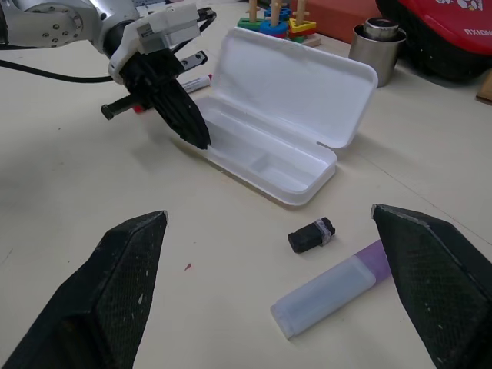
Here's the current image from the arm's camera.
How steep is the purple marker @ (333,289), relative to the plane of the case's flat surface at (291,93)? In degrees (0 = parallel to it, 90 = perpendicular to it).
51°.
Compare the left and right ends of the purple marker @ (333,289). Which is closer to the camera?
The left end.
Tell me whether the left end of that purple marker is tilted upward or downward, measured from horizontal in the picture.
Downward.
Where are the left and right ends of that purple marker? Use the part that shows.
(277,324) and (390,254)
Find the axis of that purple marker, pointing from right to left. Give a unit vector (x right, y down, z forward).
[-0.87, 0.42, -0.25]
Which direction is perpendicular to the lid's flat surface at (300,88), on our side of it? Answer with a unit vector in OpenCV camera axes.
[-0.58, 0.19, -0.79]
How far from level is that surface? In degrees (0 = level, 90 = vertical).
65°.
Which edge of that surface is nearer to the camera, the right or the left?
The right edge.
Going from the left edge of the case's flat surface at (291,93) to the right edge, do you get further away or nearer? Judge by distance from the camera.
Nearer.
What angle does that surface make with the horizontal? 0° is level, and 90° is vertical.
65°.
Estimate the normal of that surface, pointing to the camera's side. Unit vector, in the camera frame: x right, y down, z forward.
[-0.58, 0.18, -0.79]
